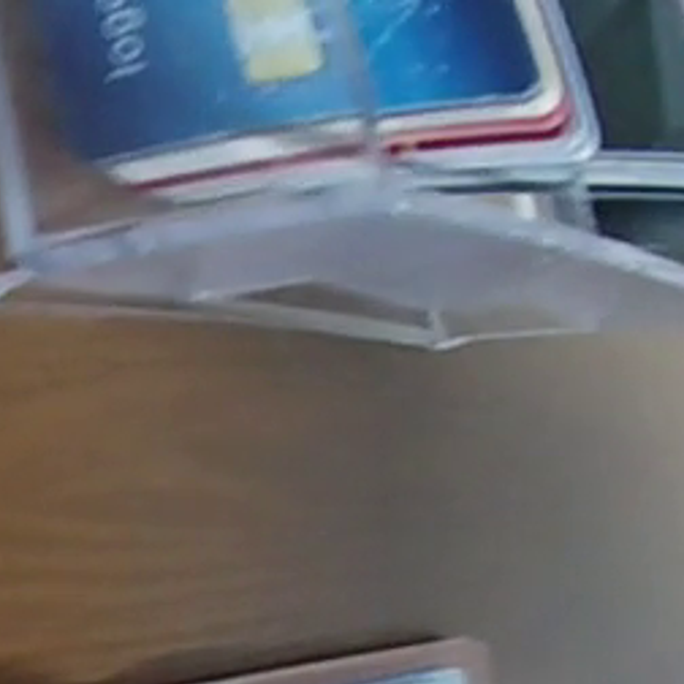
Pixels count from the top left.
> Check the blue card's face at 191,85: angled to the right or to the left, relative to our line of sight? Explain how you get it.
Normal (right, down, forward): (-0.32, -0.07, -0.94)
Result: To the left.
